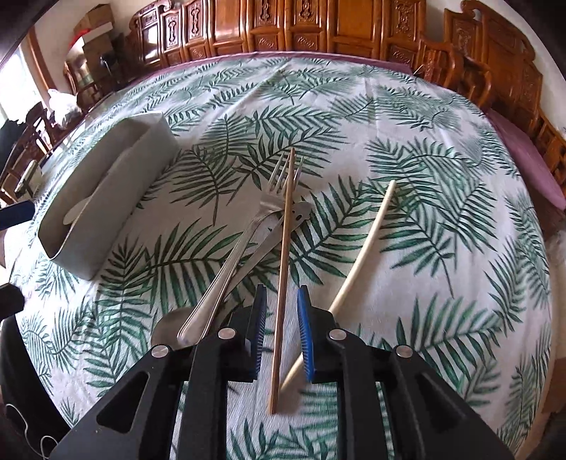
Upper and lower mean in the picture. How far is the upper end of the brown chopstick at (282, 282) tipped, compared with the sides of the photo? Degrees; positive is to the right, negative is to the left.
4
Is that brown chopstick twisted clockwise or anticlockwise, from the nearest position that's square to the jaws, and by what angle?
6° clockwise.
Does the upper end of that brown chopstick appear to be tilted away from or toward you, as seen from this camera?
Away from me.
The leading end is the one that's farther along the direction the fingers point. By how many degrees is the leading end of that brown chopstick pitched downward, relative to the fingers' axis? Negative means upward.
-48
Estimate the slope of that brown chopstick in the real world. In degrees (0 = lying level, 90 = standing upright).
1°.
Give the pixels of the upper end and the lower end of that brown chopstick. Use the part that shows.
(292, 147) and (272, 414)
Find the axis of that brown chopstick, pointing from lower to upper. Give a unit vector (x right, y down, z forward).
(0.07, -0.87, 0.49)
